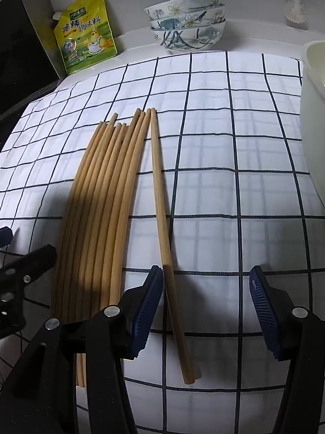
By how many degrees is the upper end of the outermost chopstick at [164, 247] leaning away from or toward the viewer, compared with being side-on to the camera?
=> Away by 28 degrees
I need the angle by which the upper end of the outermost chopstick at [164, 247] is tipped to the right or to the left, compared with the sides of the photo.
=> Left by 7 degrees
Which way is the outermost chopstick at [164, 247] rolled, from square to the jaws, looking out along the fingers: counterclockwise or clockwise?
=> CCW
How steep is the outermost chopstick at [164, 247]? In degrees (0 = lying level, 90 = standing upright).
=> 0 degrees
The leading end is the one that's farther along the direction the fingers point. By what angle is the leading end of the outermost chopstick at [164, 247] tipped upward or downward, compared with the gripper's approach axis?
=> Up by 53 degrees
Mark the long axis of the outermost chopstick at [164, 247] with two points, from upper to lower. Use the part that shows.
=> [154, 108] and [189, 384]
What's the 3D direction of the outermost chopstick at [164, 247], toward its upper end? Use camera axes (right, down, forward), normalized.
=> [-0.10, -0.90, 0.43]
